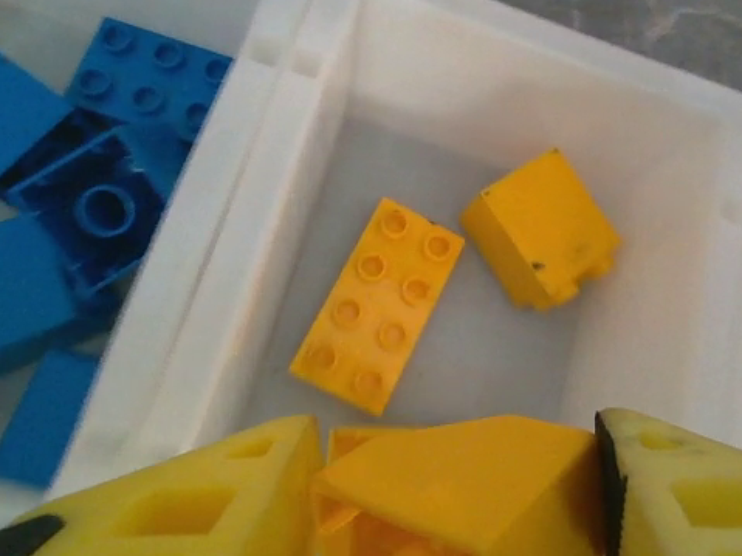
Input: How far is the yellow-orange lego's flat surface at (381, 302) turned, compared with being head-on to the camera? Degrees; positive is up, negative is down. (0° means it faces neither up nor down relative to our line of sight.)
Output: 11
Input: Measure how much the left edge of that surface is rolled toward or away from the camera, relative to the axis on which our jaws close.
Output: Toward by 13°.
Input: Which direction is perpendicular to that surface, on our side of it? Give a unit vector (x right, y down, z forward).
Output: [0.05, -0.22, -0.97]
